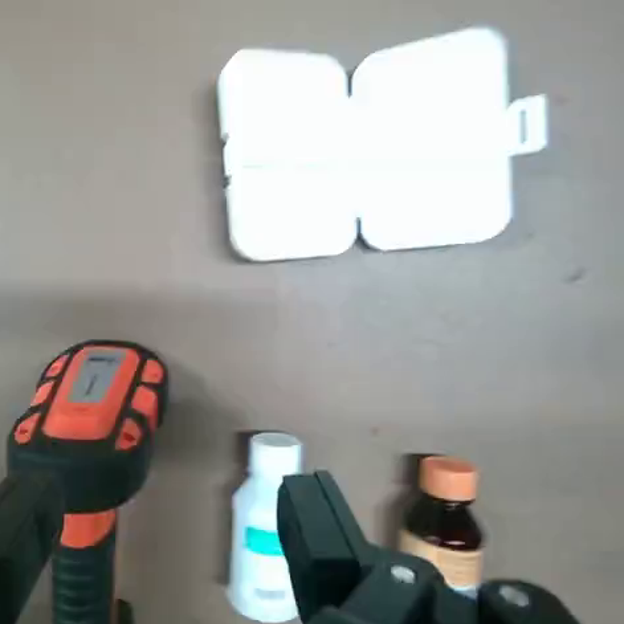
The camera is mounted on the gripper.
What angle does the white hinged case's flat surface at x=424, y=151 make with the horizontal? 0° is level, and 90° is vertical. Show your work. Normal (right, down, forward): (-0.07, 0.13, -0.99)
Up: (0.17, 0.08, -0.98)
Result: 14 deg.
